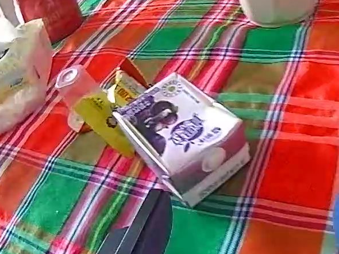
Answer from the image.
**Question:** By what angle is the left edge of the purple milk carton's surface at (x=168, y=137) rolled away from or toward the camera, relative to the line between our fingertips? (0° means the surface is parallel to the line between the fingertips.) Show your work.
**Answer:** Normal (right, down, forward): (-0.25, -0.71, -0.66)
Line between the fingertips: (0.98, 0.01, -0.22)
Result: 6 degrees away.

